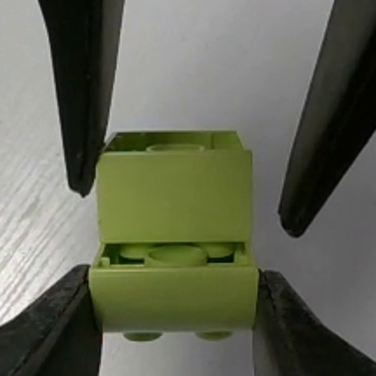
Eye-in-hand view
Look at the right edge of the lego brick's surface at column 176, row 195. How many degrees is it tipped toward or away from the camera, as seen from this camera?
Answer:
0°
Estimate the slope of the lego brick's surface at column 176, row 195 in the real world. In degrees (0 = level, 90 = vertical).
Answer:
32°
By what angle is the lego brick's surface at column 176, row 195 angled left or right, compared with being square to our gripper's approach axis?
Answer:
3° right
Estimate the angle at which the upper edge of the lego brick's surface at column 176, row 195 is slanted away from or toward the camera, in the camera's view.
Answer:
11° toward
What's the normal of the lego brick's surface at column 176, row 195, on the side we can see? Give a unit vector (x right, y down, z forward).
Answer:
[0.02, 0.18, -0.98]
